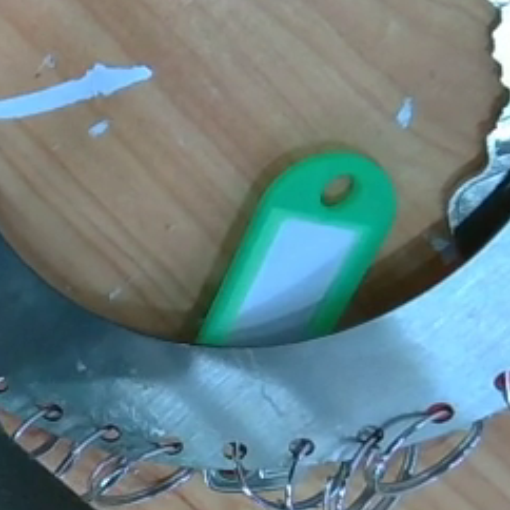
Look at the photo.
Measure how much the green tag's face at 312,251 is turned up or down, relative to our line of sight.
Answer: 29° down
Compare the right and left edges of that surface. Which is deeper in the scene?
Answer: right
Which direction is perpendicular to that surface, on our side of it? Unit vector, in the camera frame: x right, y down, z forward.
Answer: [0.22, 0.47, -0.85]
